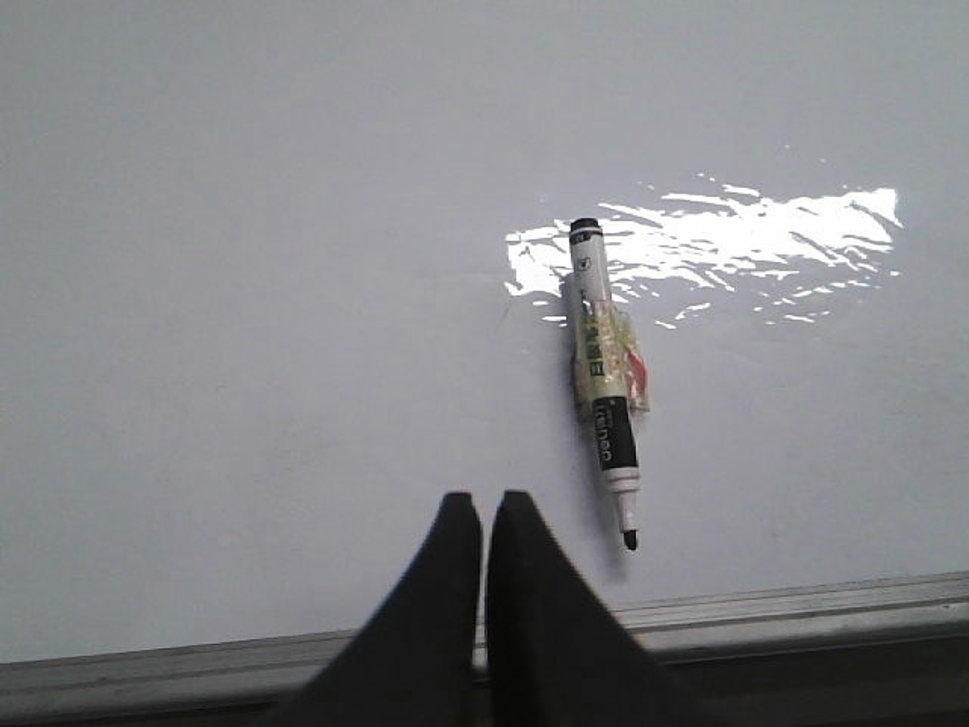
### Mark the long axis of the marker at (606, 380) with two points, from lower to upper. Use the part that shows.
(633, 549) and (581, 218)

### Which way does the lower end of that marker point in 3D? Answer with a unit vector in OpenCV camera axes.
[0.10, 0.96, -0.25]

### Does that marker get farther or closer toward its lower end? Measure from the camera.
Closer.

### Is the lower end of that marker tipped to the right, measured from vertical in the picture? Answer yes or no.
Yes.

